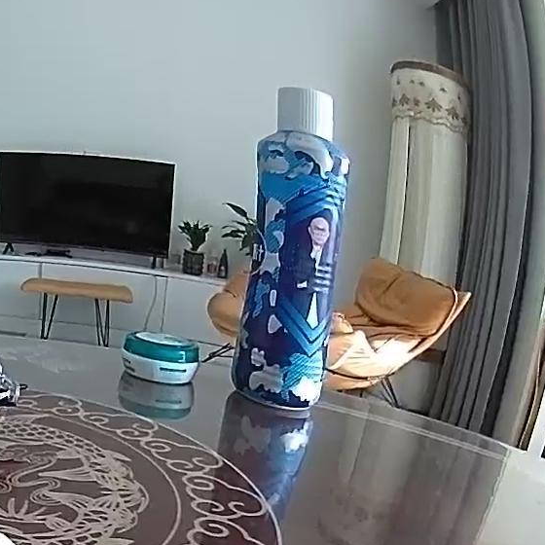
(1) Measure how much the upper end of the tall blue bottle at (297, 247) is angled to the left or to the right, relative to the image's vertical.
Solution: 7° to the right
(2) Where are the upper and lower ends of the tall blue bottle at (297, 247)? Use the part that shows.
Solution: (308, 89) and (270, 406)
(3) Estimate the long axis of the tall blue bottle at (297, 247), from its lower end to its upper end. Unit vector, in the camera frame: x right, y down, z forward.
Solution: (0.18, -0.98, -0.04)
